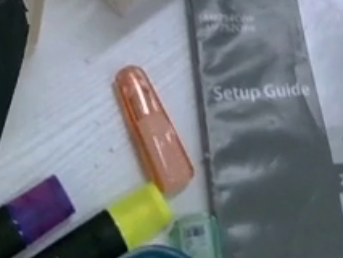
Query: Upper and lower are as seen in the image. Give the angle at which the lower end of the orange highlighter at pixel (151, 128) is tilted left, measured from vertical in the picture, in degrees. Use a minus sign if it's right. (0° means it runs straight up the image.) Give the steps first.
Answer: Ends: lower (178, 191); upper (124, 67)
Result: -24
